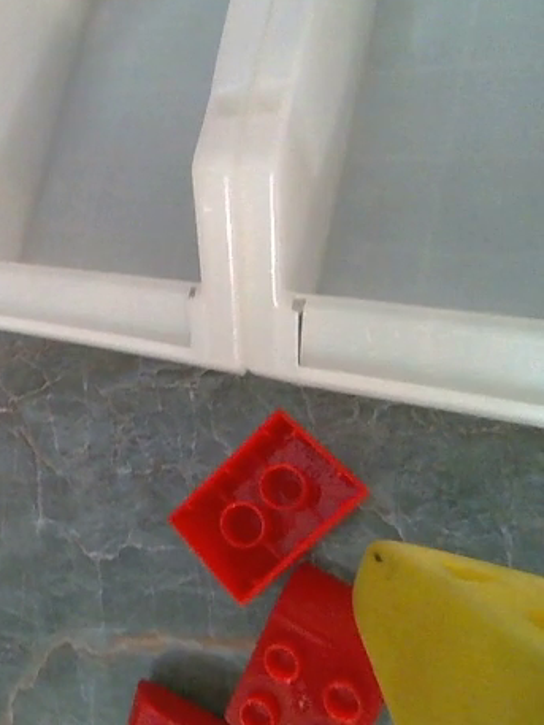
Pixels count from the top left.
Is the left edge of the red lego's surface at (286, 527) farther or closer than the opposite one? farther
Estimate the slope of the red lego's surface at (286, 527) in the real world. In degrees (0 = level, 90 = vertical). 2°
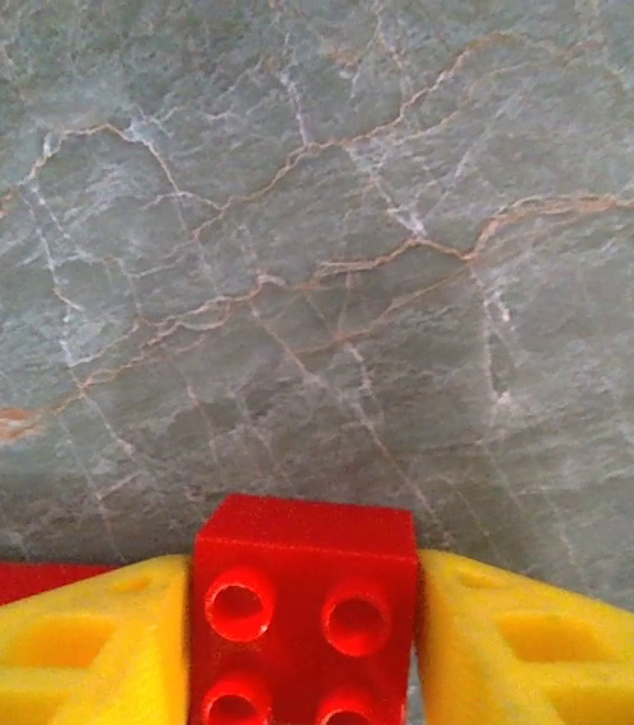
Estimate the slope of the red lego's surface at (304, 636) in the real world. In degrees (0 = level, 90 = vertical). 5°
